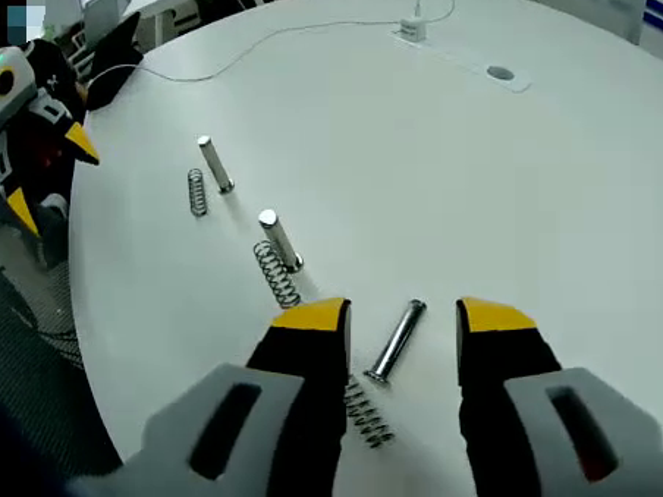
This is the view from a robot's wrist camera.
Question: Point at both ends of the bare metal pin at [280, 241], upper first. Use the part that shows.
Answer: [263, 211] and [298, 271]

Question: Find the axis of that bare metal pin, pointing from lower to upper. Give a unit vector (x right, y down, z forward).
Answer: (-0.18, -0.50, -0.85)

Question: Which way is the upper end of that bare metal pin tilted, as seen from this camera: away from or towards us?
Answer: Towards.

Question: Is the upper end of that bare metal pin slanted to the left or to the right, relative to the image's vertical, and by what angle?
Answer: Left by 30 degrees.

